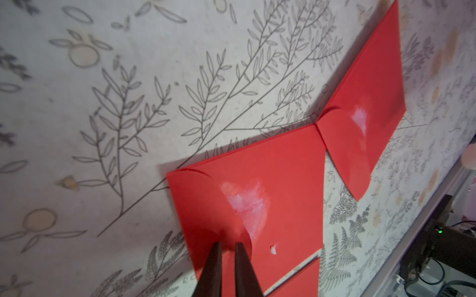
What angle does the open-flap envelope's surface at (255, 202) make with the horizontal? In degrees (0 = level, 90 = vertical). 2 degrees
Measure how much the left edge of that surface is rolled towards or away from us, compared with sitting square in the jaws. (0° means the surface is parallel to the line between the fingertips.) 29 degrees towards
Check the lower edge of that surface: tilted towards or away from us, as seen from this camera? Away
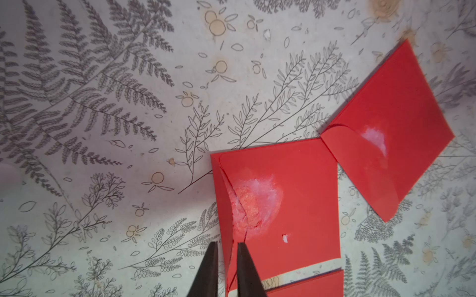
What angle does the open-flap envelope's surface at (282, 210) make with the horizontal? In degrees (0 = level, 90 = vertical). 1 degree
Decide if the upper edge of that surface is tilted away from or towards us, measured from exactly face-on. Towards
